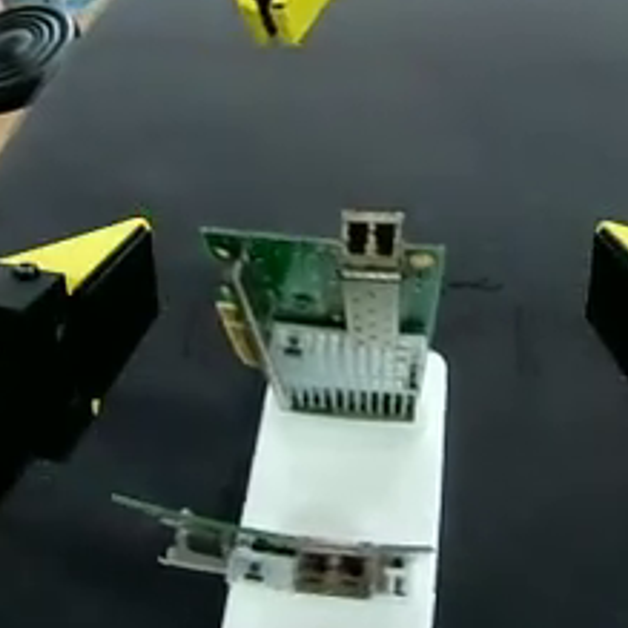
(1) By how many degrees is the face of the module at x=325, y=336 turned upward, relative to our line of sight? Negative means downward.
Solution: -61
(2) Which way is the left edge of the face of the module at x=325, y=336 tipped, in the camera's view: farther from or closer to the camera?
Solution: farther from the camera
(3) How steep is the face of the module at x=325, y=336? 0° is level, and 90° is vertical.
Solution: 86 degrees
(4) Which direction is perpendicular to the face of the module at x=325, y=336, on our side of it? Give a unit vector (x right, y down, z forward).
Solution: (-0.16, 0.85, -0.51)
